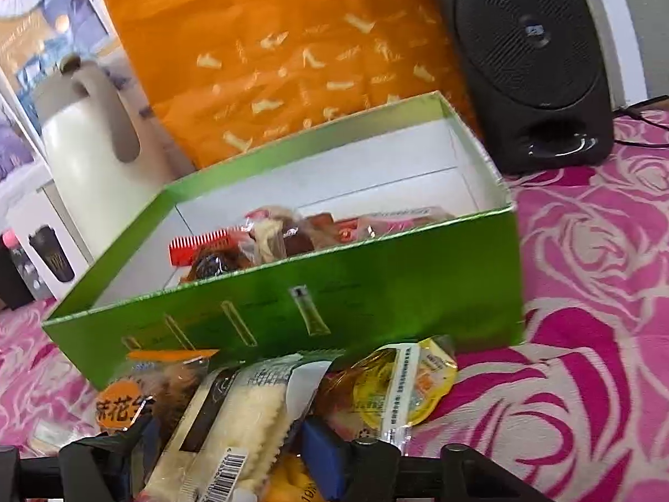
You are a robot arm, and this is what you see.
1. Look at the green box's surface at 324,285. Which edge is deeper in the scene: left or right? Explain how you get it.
Normal (right, down, forward): x=-0.11, y=0.55, z=-0.83
Result: left
